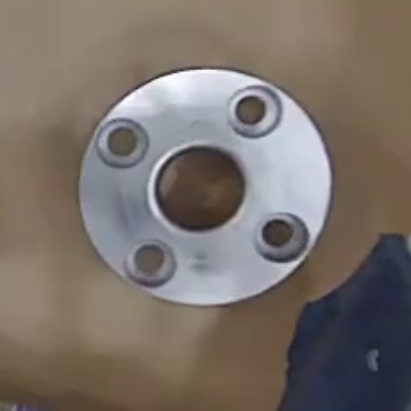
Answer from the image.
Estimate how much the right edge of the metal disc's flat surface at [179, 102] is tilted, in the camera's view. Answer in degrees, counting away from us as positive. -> 2
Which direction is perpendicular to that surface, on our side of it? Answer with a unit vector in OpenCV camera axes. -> x=0.07, y=0.16, z=-0.98
